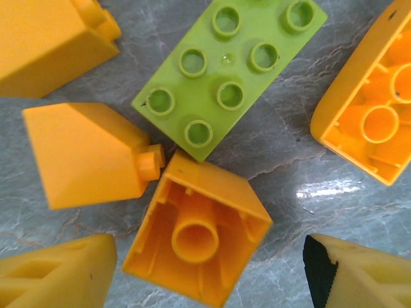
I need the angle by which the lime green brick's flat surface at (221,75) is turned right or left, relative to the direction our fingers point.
right by 2°
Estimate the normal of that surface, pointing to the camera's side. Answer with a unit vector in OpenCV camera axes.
[0.03, 0.18, -0.98]
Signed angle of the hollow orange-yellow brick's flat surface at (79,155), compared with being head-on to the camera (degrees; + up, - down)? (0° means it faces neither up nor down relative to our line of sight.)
-11
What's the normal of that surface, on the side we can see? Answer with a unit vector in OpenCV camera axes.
[0.04, 0.18, -0.98]
